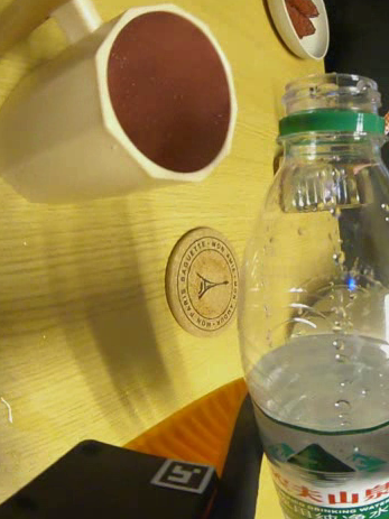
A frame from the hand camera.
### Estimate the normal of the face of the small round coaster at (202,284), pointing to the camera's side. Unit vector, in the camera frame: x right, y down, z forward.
[0.76, -0.09, -0.64]

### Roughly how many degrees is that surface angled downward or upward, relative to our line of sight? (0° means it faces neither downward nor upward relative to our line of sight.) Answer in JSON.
{"direction": "up", "degrees": 5}

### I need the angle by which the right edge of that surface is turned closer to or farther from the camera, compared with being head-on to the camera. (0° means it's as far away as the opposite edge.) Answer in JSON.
{"direction": "farther", "degrees": 51}

